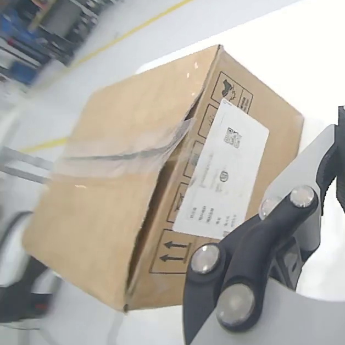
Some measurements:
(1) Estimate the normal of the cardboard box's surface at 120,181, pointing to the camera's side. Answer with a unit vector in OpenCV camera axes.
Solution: [-0.82, -0.32, -0.48]
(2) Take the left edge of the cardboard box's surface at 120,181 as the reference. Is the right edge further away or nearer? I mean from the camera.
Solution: nearer
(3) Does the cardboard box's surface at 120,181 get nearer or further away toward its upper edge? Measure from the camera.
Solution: further away
